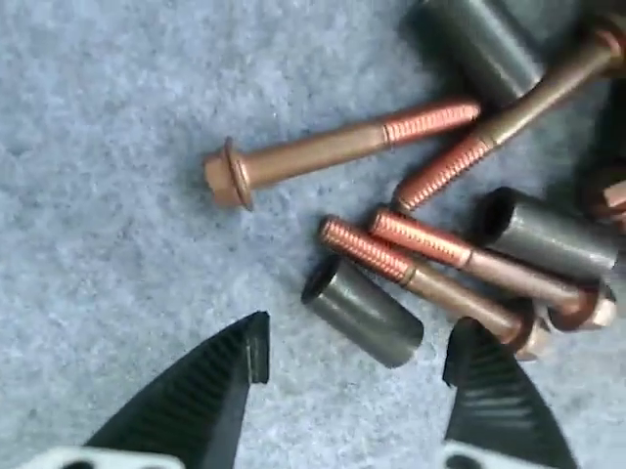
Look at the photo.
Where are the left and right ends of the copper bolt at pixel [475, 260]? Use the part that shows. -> [374, 218] and [595, 311]
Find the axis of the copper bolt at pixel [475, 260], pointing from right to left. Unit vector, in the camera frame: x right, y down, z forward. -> (-0.92, -0.37, -0.13)
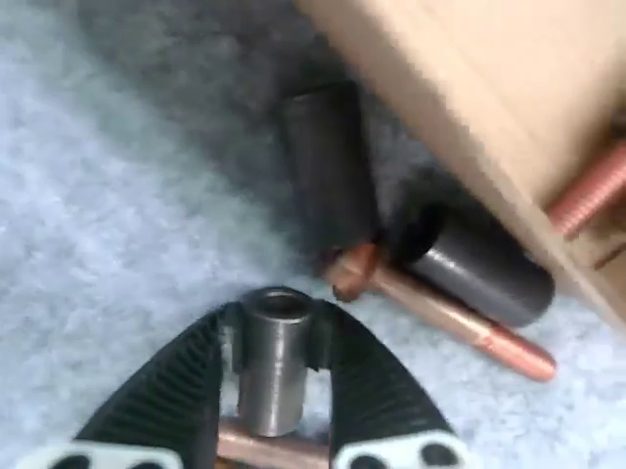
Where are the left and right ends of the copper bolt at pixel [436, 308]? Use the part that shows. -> [336, 253] and [555, 373]
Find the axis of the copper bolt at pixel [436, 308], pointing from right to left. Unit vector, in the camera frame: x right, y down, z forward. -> (-0.86, -0.48, -0.17)
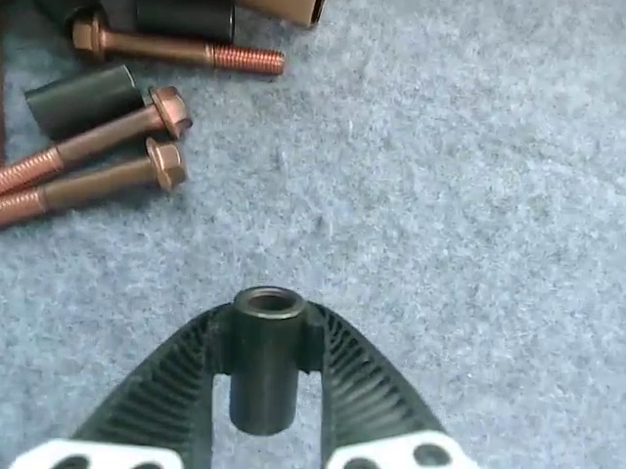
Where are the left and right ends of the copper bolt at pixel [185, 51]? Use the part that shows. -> [72, 35] and [284, 66]
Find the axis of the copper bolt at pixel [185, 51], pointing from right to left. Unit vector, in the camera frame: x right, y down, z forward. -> (-0.96, -0.04, -0.28)
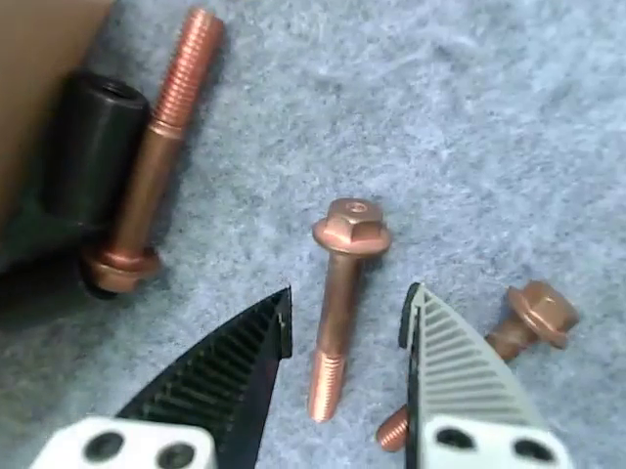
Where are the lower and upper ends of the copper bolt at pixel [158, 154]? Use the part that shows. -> [110, 291] and [208, 12]
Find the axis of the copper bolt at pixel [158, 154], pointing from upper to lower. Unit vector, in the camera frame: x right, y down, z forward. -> (-0.44, 0.82, 0.37)
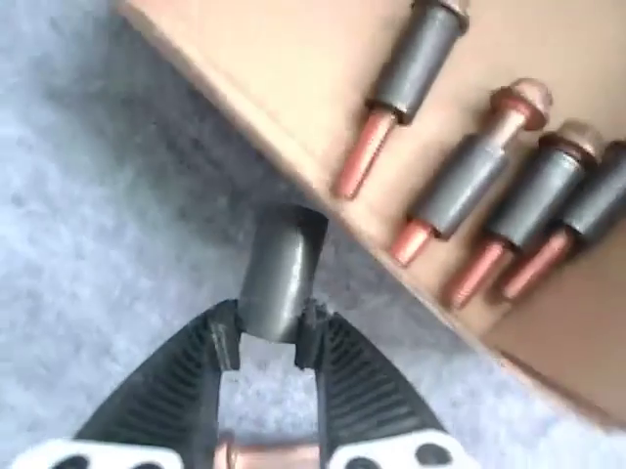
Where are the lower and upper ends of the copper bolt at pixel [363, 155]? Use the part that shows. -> [340, 198] and [387, 109]
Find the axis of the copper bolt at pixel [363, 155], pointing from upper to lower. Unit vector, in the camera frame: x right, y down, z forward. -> (-0.47, 0.88, 0.00)
